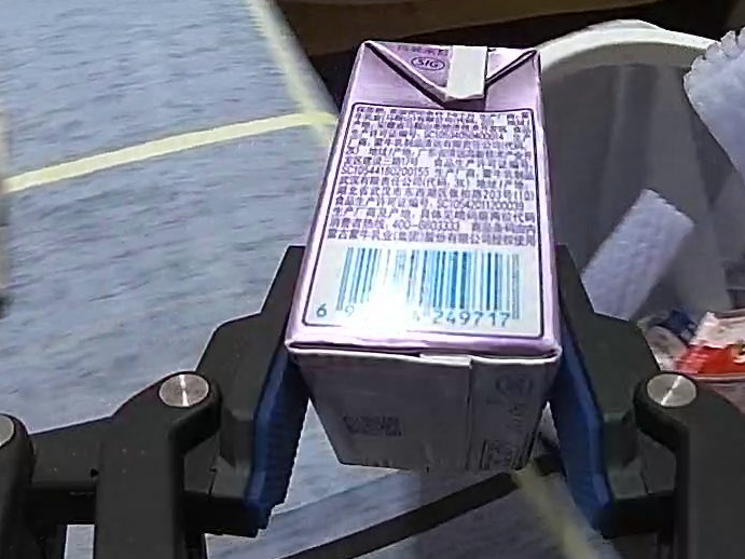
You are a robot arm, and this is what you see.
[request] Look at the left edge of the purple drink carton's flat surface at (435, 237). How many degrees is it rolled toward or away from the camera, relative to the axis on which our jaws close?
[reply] away from the camera by 1°
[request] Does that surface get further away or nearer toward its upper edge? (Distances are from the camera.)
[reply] further away
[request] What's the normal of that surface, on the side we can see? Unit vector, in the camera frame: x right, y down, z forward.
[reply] (-0.08, -0.46, -0.88)
